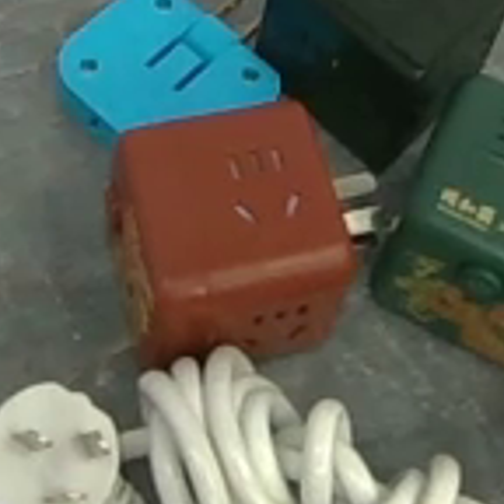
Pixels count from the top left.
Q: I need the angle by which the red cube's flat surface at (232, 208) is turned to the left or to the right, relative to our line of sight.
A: right by 7 deg
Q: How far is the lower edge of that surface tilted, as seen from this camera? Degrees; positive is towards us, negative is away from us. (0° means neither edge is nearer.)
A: 27
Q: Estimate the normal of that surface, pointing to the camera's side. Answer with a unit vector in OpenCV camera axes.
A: [0.11, -0.42, -0.90]
